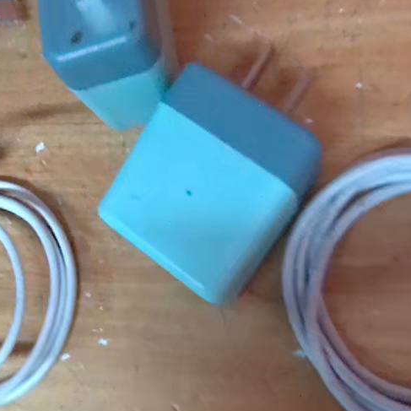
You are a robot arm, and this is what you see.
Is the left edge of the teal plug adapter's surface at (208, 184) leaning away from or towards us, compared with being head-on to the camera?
Away from us.
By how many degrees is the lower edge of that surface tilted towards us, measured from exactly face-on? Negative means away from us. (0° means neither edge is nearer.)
13
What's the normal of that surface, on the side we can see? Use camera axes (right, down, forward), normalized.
[-0.17, -0.18, -0.97]
